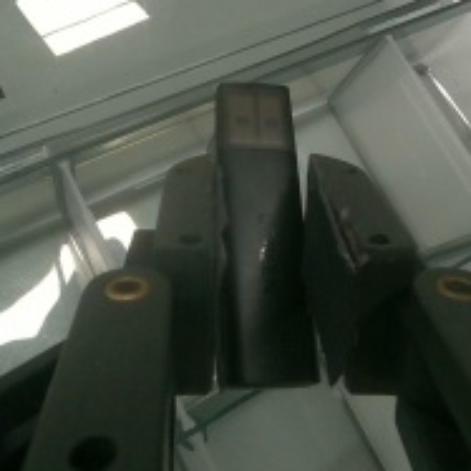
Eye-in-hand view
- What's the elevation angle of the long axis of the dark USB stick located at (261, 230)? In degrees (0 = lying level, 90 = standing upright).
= 15 degrees
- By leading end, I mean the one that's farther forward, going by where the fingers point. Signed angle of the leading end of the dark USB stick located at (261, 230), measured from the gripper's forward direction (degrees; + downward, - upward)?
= -37
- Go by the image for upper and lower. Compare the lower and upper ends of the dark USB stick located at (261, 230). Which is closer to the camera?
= The lower end
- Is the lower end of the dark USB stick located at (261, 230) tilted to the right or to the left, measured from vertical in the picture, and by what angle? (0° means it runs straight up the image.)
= To the right by 4 degrees
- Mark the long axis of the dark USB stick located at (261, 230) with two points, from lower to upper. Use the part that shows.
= (272, 385) and (250, 84)
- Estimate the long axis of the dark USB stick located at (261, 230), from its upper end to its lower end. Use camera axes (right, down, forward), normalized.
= x=0.03, y=0.88, z=-0.48
